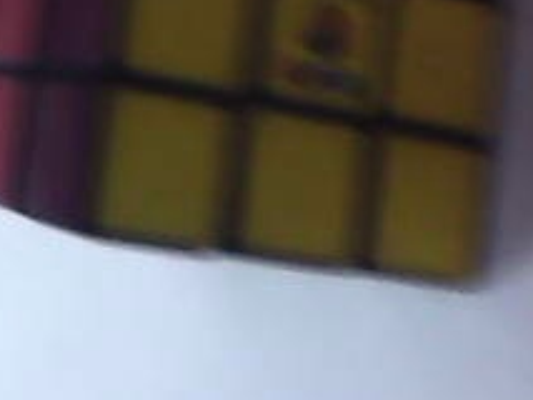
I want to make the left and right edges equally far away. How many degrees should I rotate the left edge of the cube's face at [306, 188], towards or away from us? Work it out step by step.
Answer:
Normal (right, down, forward): x=0.59, y=0.09, z=-0.80
Result: turn it 38 degrees away from us
